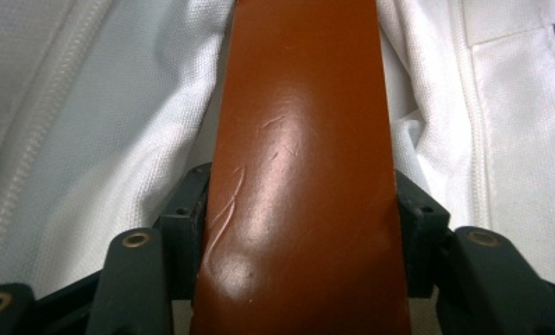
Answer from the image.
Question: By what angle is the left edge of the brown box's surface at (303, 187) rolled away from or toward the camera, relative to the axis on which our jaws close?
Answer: Away by 4 degrees

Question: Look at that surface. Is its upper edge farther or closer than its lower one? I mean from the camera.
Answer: Farther

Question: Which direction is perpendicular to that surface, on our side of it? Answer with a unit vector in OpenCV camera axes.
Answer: [-0.01, -0.37, -0.93]

